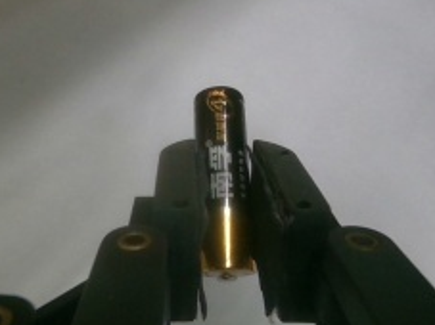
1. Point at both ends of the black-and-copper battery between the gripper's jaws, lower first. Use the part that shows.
<229, 278> and <219, 86>
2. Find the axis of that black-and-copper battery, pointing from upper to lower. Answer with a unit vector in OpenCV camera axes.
[0.05, 0.98, -0.21]
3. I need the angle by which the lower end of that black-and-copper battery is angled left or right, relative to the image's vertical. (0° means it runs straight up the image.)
3° right
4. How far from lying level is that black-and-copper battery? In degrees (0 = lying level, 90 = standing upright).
9°
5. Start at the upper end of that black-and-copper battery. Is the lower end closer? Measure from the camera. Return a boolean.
True
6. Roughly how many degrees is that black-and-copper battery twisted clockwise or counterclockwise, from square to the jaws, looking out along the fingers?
2° counterclockwise
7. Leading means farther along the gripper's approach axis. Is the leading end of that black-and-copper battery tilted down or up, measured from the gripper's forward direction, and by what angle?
58° up
